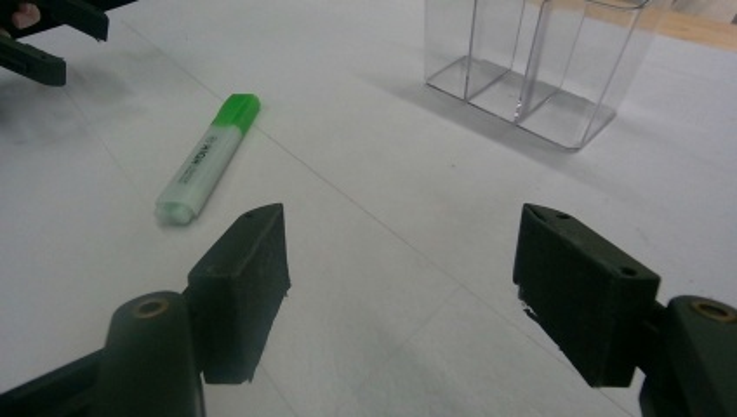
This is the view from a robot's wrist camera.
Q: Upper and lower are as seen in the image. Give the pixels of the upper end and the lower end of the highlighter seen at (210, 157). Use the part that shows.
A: (252, 93) and (167, 224)
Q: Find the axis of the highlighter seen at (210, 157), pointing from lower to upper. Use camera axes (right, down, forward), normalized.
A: (0.17, -0.75, 0.64)
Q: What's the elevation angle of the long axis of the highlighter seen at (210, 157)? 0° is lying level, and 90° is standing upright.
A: 1 deg
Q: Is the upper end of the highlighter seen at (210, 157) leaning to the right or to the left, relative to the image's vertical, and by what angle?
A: 33 deg to the right
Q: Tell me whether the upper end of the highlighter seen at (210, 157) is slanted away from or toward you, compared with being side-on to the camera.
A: Away from me
